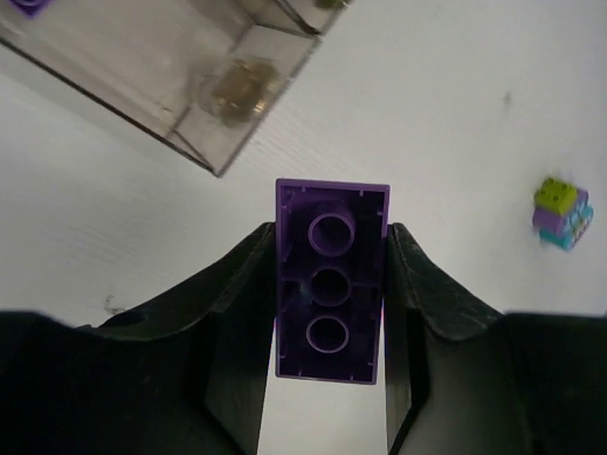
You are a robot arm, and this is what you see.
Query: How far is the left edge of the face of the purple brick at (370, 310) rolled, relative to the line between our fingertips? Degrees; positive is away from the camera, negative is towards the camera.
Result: 4
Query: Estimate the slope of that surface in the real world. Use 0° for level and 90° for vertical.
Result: 43°
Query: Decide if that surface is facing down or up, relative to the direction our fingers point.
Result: up
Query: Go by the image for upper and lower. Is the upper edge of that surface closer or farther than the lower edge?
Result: closer
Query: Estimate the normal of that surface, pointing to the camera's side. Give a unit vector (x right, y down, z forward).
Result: [-0.16, 0.24, -0.96]
